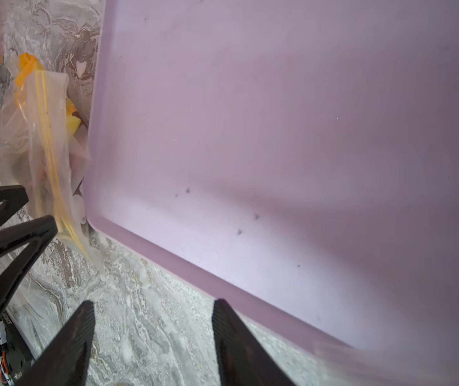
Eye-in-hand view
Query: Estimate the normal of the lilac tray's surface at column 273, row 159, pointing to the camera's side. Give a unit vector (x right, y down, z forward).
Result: x=-0.30, y=0.03, z=-0.95
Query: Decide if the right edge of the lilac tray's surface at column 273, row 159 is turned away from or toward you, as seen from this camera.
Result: toward me
